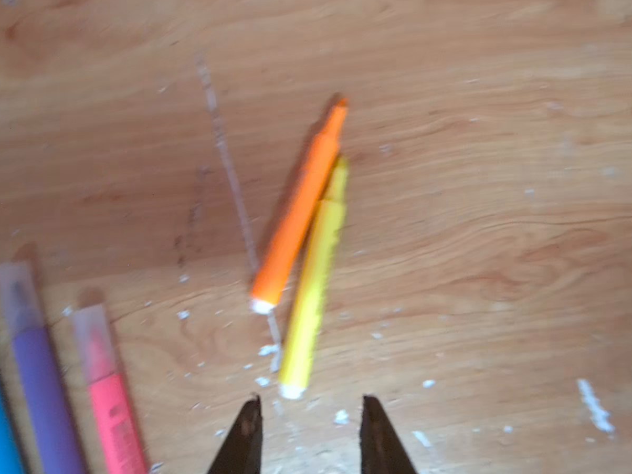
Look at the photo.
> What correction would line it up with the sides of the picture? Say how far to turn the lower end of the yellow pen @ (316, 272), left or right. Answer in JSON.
{"turn": "right", "degrees": 13}
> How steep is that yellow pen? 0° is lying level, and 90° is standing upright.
1°.
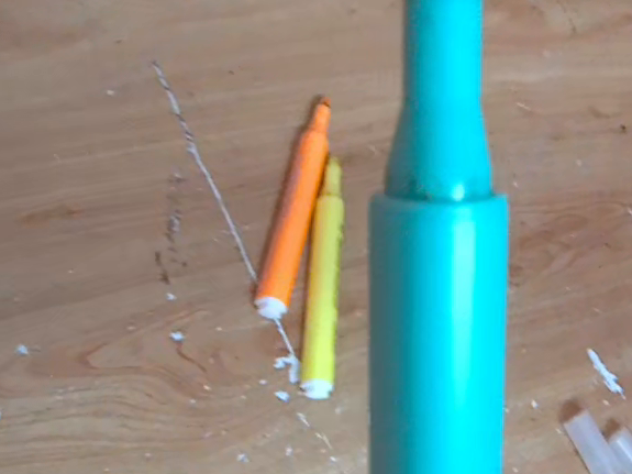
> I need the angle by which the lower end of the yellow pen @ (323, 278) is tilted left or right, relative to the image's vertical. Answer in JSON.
{"direction": "left", "degrees": 4}
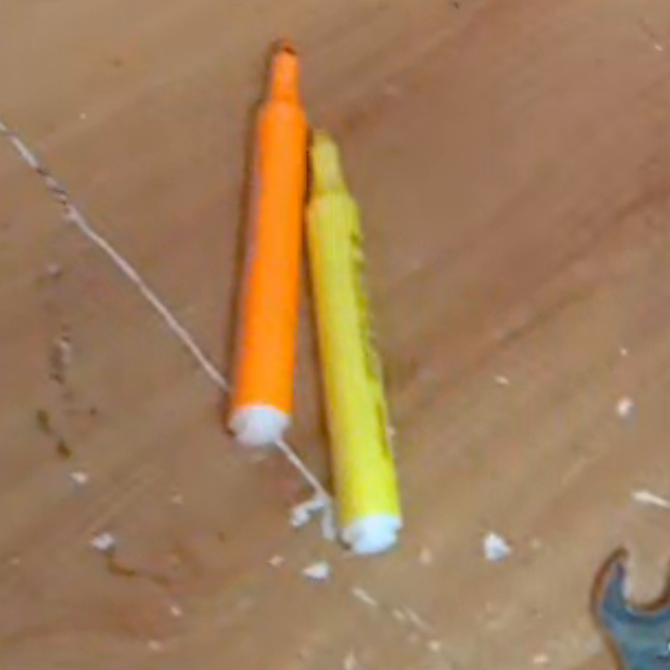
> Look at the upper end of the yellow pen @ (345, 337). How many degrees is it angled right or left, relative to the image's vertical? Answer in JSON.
{"direction": "left", "degrees": 7}
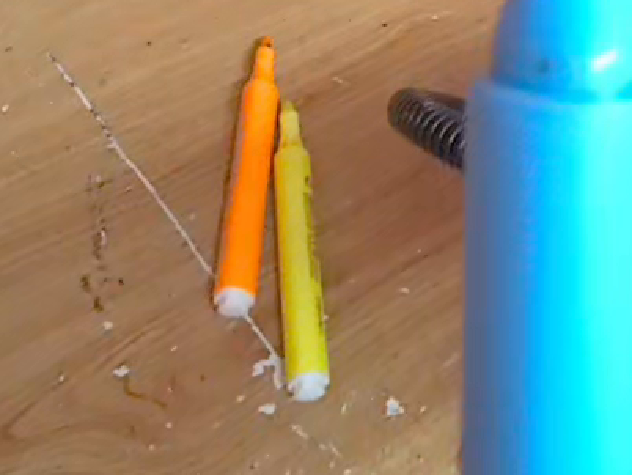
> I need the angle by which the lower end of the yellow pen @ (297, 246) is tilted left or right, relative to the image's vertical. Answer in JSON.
{"direction": "right", "degrees": 4}
